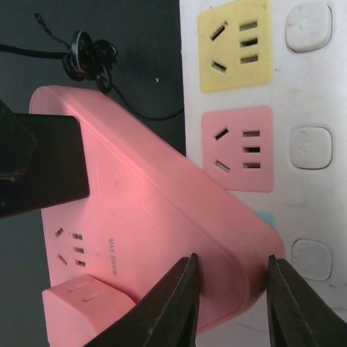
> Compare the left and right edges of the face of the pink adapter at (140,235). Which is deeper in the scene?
the left edge
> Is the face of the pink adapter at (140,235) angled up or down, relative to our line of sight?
down
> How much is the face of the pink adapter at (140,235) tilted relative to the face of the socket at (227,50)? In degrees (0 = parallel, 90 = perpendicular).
3°
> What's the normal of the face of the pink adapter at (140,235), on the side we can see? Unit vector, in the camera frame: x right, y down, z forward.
x=-0.67, y=0.08, z=-0.74
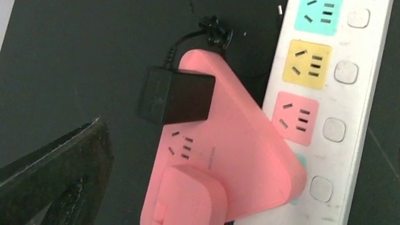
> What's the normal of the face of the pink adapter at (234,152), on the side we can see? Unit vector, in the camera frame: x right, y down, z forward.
x=-0.58, y=-0.01, z=-0.81
